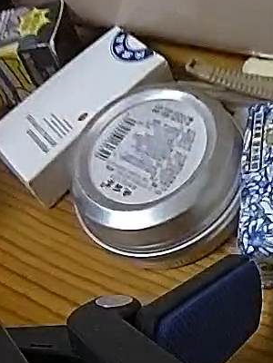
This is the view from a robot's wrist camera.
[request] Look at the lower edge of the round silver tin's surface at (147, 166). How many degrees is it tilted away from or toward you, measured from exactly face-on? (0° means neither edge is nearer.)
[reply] 37 deg toward me
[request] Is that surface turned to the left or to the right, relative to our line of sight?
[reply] to the left
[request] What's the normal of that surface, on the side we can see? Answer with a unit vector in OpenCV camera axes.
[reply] (-0.37, -0.55, -0.75)
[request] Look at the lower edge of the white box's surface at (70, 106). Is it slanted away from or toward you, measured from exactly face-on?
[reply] toward me
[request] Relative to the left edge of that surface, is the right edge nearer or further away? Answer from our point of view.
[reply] nearer
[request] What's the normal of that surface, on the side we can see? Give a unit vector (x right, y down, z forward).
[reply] (-0.36, -0.56, -0.74)
